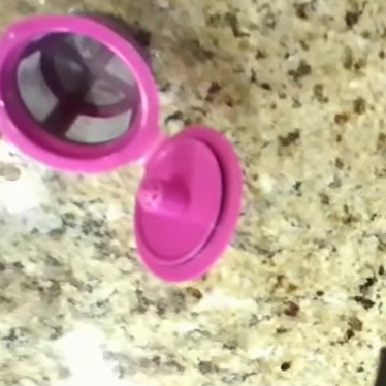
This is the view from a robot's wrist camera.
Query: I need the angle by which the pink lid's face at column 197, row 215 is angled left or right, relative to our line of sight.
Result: 52 degrees left
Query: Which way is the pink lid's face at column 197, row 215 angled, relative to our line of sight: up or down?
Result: up
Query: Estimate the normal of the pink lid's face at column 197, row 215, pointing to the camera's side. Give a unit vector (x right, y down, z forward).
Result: x=-0.77, y=-0.23, z=-0.59
